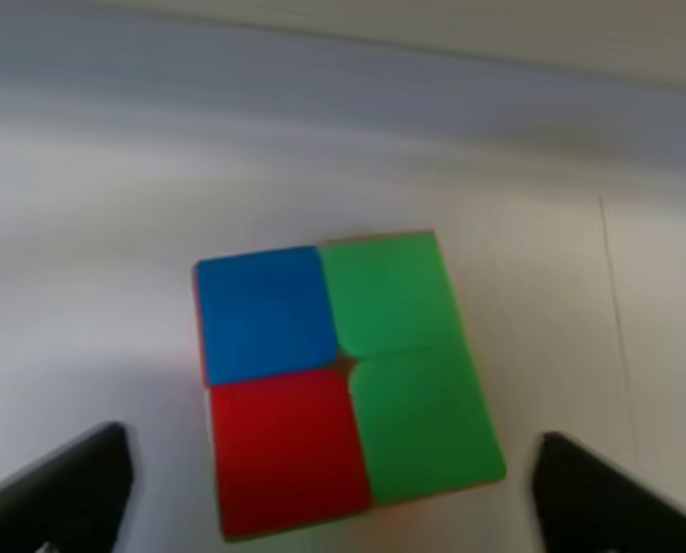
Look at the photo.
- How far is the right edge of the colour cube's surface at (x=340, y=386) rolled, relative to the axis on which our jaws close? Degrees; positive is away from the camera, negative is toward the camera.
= 6
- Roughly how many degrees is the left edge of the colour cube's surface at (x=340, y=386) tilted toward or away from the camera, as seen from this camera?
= 8 deg toward the camera
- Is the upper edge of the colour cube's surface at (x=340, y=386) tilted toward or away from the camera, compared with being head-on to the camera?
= away from the camera
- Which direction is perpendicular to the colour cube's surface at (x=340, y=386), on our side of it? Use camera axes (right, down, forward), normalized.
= (0.13, -0.40, -0.91)
